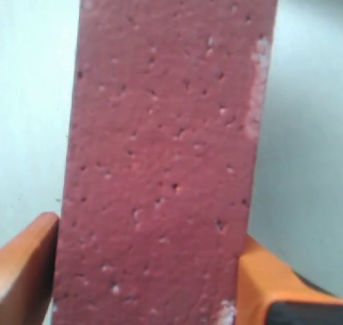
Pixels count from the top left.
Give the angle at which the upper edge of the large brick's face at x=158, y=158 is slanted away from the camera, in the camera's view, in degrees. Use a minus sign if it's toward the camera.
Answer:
-4
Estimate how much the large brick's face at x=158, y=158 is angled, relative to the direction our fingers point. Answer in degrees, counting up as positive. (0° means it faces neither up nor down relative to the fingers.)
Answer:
19
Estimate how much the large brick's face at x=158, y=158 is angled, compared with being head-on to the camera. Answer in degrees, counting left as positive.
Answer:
-3
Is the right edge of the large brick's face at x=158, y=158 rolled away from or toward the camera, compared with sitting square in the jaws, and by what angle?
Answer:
2° toward
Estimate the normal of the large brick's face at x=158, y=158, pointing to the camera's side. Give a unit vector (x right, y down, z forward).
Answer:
[0.08, 0.07, -0.99]
